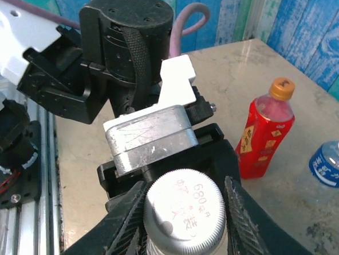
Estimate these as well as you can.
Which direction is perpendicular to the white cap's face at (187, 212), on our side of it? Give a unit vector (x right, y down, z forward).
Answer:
(-0.12, -0.46, -0.88)
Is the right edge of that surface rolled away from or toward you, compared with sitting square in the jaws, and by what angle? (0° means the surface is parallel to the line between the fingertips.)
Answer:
toward me by 2°
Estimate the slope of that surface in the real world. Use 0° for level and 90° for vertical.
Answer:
14°
